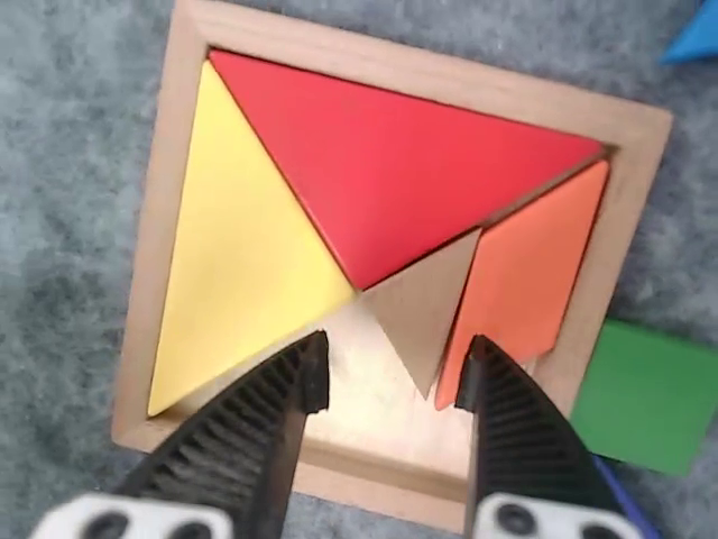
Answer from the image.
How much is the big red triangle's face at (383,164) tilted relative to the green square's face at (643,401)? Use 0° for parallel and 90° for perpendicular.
3 deg.
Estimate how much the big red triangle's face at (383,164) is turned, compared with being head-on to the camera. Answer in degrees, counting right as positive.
-2
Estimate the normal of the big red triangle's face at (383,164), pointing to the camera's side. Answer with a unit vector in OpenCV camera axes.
(-0.08, 0.20, -0.98)
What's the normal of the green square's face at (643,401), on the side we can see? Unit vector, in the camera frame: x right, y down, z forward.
(-0.12, 0.19, -0.97)
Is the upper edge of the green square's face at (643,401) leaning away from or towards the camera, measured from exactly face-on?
Towards.
